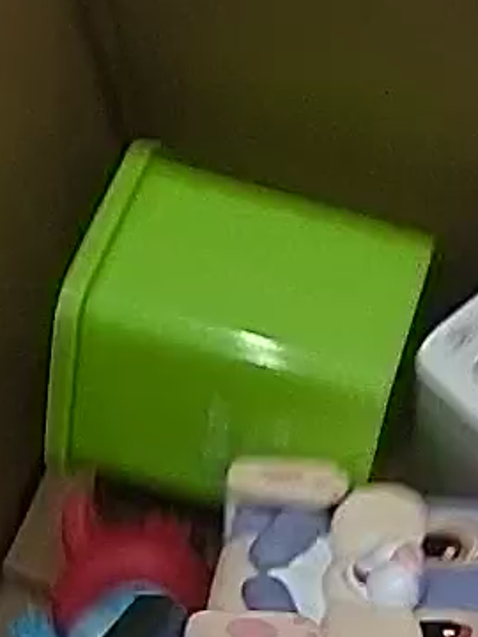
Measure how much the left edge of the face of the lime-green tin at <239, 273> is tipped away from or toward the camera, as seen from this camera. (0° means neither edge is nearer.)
2 degrees toward
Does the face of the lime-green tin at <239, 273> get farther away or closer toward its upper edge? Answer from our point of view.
Farther away
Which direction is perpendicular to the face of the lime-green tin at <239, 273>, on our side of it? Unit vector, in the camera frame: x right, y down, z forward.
x=0.03, y=-0.44, z=-0.90
